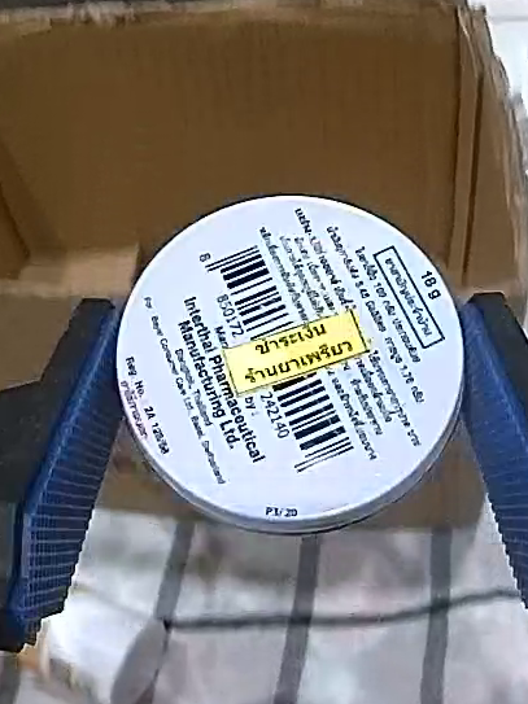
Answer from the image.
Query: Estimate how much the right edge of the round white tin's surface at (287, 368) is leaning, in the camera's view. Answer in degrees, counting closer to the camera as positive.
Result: 2
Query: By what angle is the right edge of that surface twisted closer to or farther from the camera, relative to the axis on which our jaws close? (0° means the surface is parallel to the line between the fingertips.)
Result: Closer to the camera by 2 degrees
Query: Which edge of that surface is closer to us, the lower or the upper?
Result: The lower edge
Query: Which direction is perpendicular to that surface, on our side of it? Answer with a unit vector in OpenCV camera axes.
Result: x=-0.05, y=-0.25, z=-0.97
